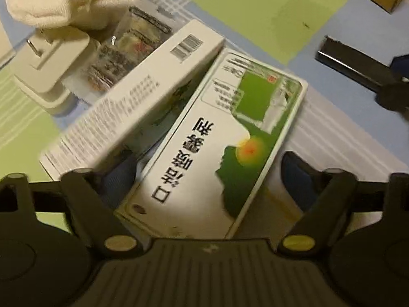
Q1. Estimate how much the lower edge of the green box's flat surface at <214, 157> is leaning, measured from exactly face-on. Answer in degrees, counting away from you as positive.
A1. -15

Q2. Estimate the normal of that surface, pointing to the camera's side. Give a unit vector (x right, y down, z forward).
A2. x=-0.04, y=-0.28, z=-0.96

